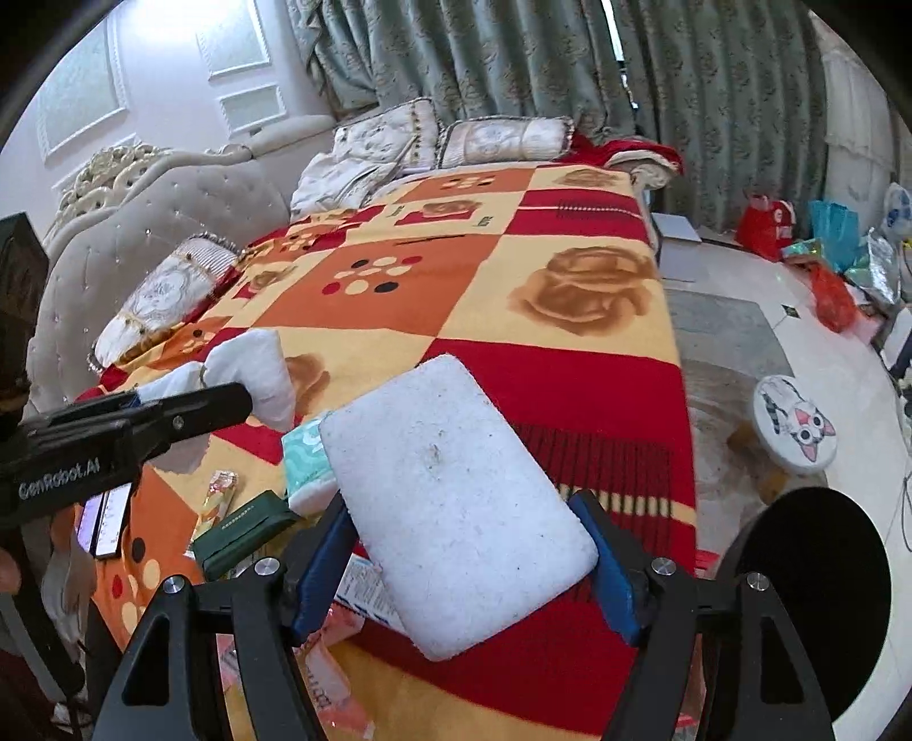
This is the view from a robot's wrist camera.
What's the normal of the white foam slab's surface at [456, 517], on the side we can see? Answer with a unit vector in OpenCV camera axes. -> x=-0.11, y=-0.61, z=-0.79
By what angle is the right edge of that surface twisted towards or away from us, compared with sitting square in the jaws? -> Towards by 6°
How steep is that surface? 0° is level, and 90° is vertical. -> 11°
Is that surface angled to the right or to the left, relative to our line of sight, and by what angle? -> Left by 7°
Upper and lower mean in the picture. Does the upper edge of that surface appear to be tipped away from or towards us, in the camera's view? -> Away
